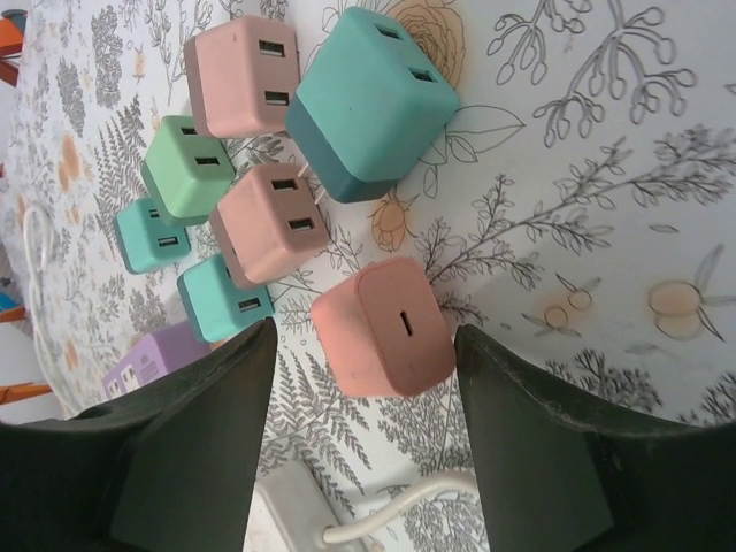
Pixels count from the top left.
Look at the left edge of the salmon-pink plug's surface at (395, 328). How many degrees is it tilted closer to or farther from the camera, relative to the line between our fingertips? 28° closer.
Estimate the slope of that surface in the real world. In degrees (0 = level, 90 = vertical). 76°.
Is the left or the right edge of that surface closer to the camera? Left.
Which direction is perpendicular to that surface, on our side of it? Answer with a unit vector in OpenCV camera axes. (0.47, -0.20, -0.86)
